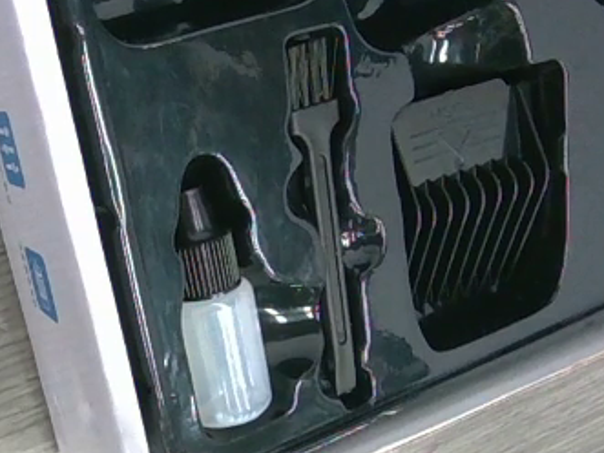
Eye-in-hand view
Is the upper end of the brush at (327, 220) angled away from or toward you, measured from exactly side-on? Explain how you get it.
Ends: upper (306, 37); lower (346, 395)
Axis, lower to upper (right, down, forward): (-0.14, -0.96, -0.23)
Result: Toward.

